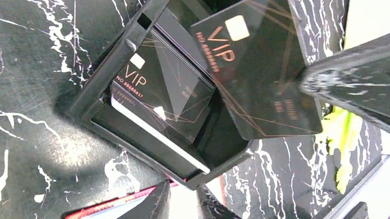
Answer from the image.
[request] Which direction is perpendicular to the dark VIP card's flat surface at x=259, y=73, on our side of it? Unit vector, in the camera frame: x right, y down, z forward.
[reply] [-0.41, 0.60, -0.68]
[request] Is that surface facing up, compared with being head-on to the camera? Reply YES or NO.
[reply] NO
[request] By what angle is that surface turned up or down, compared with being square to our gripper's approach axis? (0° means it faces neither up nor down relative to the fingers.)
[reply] 4° down.
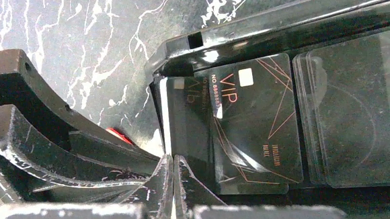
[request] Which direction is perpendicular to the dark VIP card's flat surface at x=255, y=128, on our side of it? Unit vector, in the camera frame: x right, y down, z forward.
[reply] [-0.32, 0.12, -0.94]
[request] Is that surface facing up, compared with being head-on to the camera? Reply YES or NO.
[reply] NO
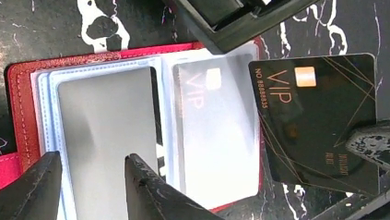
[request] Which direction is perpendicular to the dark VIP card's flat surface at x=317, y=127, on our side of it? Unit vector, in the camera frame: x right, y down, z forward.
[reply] [-0.42, 0.54, -0.73]
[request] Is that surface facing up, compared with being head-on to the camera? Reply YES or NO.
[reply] NO
